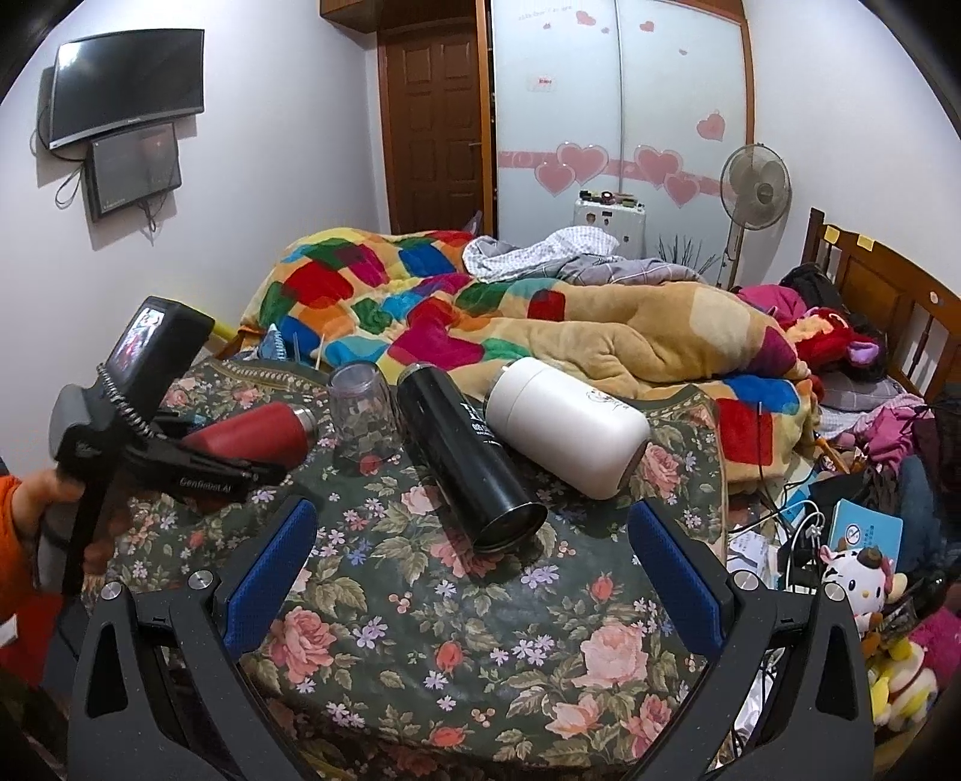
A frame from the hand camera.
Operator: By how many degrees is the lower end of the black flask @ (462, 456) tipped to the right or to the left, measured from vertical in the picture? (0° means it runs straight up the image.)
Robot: right by 30°
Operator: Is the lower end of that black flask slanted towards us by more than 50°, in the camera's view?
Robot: nope
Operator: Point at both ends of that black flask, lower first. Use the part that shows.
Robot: (515, 546) and (410, 365)
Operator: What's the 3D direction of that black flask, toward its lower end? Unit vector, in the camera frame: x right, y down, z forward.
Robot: x=0.43, y=0.56, z=-0.71
